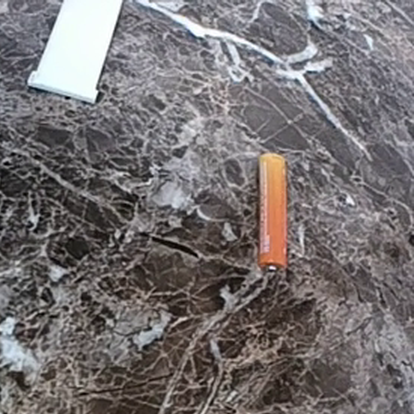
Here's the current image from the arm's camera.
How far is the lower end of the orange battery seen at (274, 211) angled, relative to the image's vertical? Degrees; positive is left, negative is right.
0
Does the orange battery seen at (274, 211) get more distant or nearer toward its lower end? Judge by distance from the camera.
nearer
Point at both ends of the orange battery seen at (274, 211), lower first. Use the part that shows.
(272, 268) and (272, 154)
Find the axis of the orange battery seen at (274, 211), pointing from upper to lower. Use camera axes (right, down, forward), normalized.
[-0.07, 0.90, -0.42]
